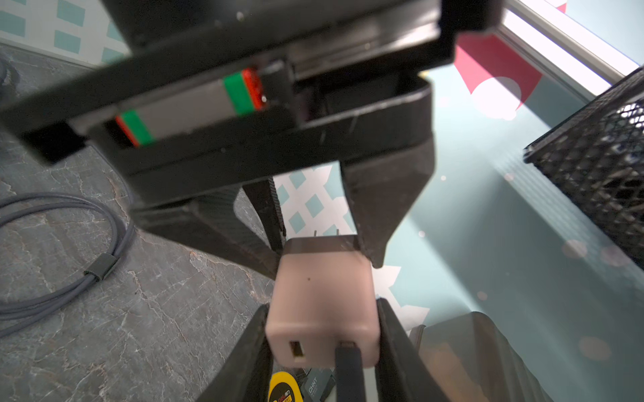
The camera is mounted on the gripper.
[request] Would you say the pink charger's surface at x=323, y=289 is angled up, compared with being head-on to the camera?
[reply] Yes
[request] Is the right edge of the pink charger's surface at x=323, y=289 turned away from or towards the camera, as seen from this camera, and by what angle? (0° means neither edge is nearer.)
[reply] Towards by 5 degrees
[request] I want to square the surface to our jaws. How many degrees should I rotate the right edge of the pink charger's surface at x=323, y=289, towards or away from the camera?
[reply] Turn it away from the camera by 6 degrees
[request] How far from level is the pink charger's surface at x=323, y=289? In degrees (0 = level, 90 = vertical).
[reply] 45 degrees
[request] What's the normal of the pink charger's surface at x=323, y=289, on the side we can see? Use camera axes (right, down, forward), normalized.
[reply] x=-0.09, y=-0.77, z=-0.63
